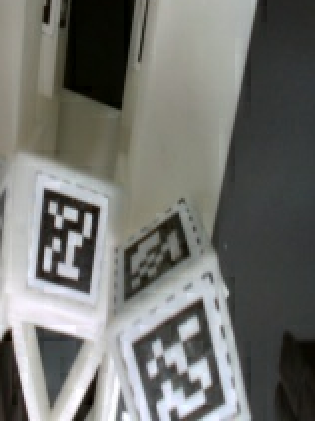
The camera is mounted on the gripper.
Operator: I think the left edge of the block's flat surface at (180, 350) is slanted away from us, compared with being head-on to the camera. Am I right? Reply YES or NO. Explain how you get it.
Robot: Normal (right, down, forward): (0.11, 0.36, -0.93)
Result: NO
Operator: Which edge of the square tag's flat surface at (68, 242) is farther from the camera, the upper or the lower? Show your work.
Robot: Normal (right, down, forward): (0.16, 0.33, -0.93)
Result: The lower edge
